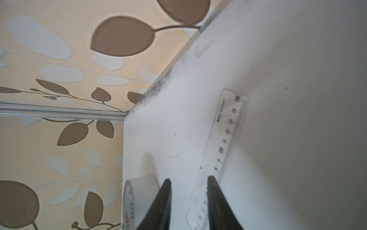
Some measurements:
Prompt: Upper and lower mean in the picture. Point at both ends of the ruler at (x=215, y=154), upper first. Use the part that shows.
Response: (x=238, y=92) and (x=188, y=227)

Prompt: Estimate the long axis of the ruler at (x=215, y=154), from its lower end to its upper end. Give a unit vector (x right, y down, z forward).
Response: [0.27, -0.92, -0.28]

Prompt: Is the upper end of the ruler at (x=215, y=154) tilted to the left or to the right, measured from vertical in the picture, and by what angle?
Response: 20 degrees to the right

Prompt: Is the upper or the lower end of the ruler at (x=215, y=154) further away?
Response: the lower end

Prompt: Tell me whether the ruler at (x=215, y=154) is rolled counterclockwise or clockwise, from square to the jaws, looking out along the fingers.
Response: clockwise

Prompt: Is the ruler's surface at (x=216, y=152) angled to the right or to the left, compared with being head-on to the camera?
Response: to the left

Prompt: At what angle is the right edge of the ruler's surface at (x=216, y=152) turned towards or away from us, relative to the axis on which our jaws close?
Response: 53 degrees towards us

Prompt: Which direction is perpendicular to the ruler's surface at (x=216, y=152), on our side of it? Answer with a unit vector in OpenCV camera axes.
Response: [-0.82, -0.07, -0.57]

